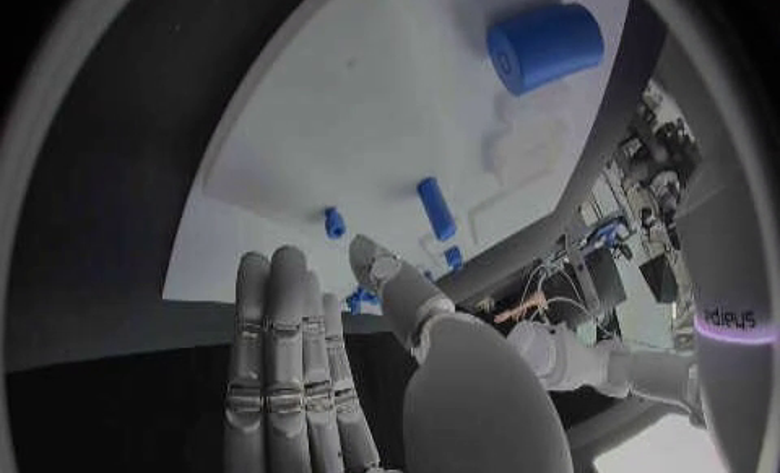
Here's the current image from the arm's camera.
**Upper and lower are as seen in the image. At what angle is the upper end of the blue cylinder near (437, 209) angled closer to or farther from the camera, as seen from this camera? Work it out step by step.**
Ends: upper (424, 180); lower (449, 238)
Axis, lower to upper (right, down, forward): x=-0.36, y=-0.82, z=0.45
Result: 27° farther

